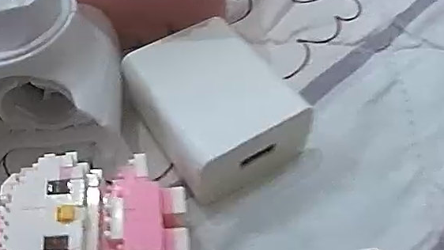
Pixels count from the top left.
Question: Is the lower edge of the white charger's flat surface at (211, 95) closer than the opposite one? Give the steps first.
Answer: Normal (right, down, forward): (0.01, -0.61, -0.80)
Result: yep

